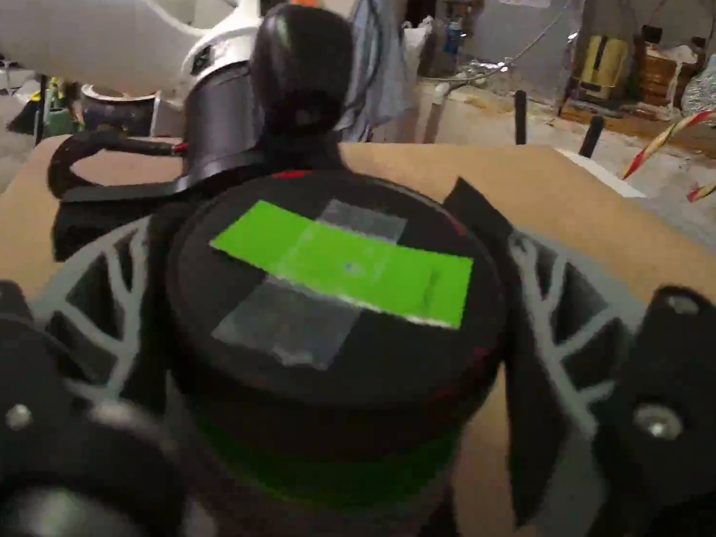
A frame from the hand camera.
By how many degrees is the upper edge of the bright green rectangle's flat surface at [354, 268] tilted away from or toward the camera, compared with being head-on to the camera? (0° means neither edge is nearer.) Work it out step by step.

Normal (right, down, forward): [0.09, -0.73, -0.68]
Result: 47 deg away

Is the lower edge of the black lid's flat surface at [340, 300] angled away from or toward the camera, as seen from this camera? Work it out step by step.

Normal (right, down, forward): [0.10, -0.72, -0.69]
Result: toward

